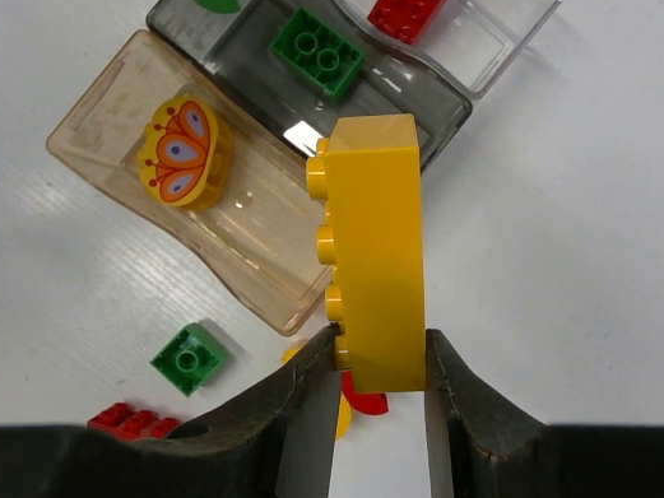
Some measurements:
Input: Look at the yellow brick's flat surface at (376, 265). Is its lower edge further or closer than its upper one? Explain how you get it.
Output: Normal (right, down, forward): [-0.05, 0.49, -0.87]
Result: Further.
